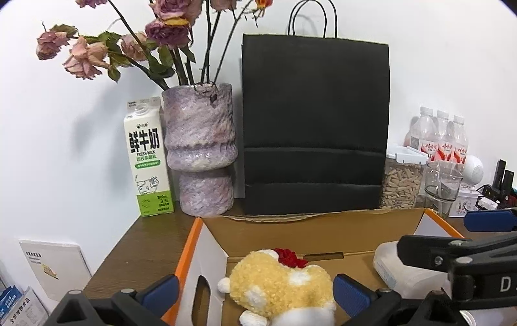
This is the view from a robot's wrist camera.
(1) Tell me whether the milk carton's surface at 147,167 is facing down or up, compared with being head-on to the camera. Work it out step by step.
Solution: Normal (right, down, forward): (0.24, 0.23, -0.94)
Result: Down.
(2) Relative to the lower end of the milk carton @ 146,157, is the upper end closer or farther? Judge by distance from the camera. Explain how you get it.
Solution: Ends: upper 140,99; lower 156,215
Axis, lower to upper (right, down, forward): (-0.02, -0.97, -0.23)
Result: Closer.
